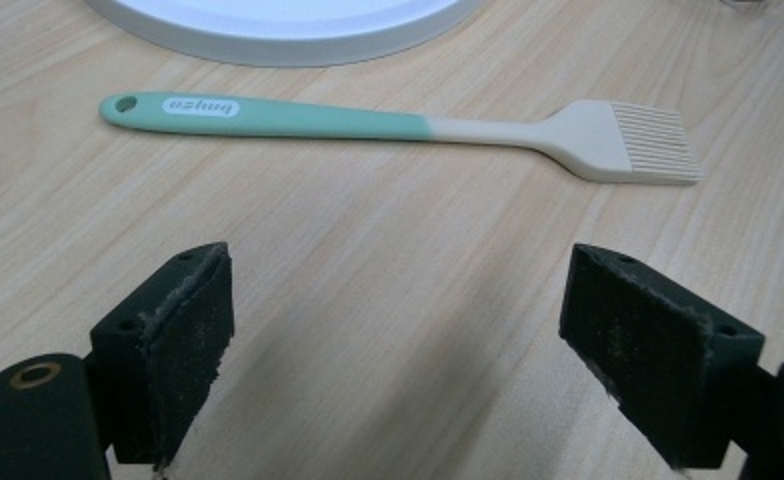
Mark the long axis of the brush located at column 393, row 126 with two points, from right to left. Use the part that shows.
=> column 708, row 148 and column 101, row 108
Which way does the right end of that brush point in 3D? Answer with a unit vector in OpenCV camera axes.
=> (0.99, 0.05, 0.13)
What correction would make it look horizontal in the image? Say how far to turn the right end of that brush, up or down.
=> Turn it up by 4 degrees
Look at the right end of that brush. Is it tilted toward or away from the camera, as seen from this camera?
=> Away from the camera
